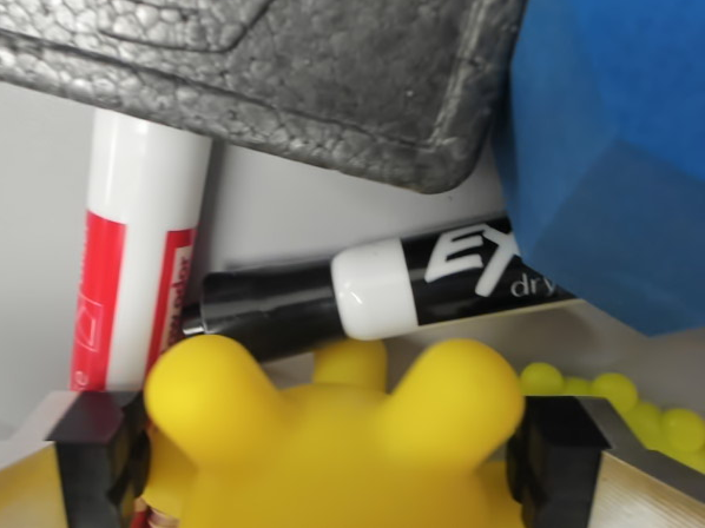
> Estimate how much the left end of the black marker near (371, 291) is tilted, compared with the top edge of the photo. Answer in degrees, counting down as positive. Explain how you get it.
Ends: left (183, 327); right (564, 253)
Result: 11
